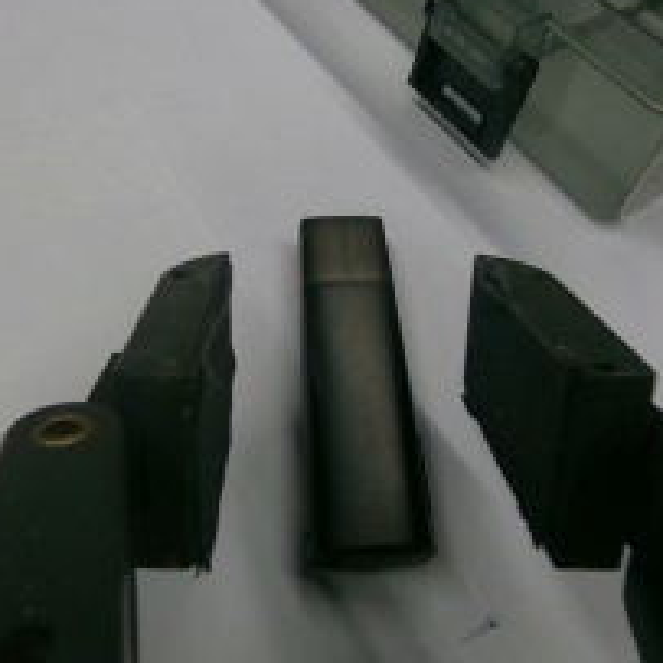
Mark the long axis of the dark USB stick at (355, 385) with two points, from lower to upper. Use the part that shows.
(374, 568) and (338, 214)
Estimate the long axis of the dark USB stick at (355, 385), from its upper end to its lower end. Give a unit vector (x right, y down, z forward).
(0.07, 0.86, -0.51)
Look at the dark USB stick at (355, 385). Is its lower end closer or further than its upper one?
Closer.
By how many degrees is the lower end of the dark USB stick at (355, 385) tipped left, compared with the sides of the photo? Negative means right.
-6
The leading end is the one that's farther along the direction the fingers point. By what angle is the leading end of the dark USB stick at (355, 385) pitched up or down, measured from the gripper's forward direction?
36 degrees up.
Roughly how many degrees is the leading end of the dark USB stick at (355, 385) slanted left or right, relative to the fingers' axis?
3 degrees left.
